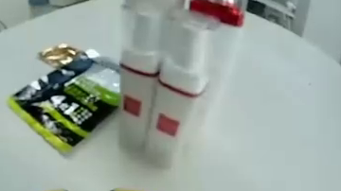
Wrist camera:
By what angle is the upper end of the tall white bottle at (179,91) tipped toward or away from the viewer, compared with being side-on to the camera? 34° toward.
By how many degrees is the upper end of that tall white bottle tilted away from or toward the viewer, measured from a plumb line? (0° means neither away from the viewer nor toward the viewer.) 7° away.
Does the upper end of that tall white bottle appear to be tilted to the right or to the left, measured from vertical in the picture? Right.
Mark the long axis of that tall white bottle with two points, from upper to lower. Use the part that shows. (193,16) and (157,164)
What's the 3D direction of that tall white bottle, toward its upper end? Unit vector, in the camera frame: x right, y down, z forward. x=0.20, y=-0.84, z=-0.51
